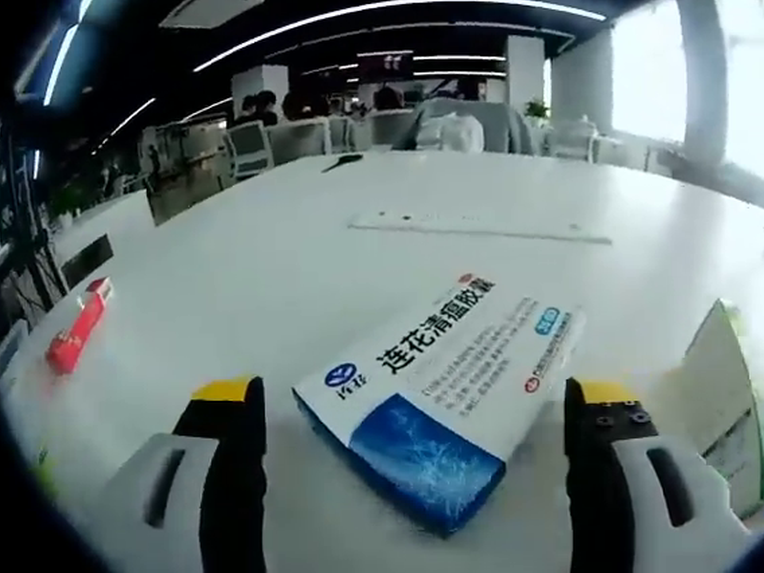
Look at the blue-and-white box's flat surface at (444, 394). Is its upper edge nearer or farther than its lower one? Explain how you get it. Normal (right, down, forward): [-0.09, -0.81, -0.58]
Result: Farther
